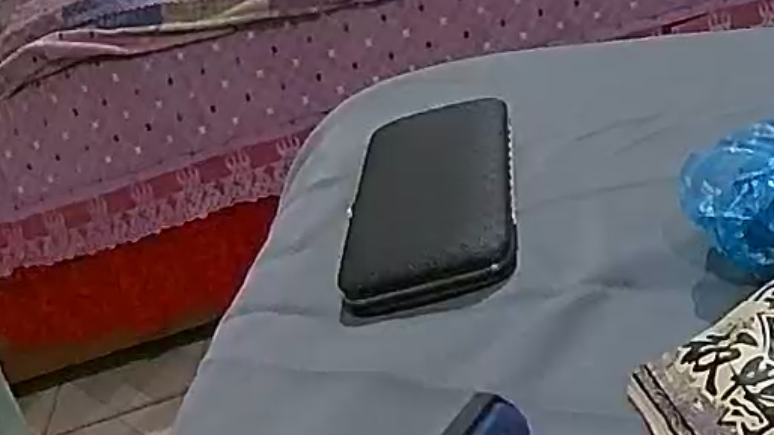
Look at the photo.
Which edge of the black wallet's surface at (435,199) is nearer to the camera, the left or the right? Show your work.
Normal (right, down, forward): (-0.32, -0.81, -0.49)
Result: right
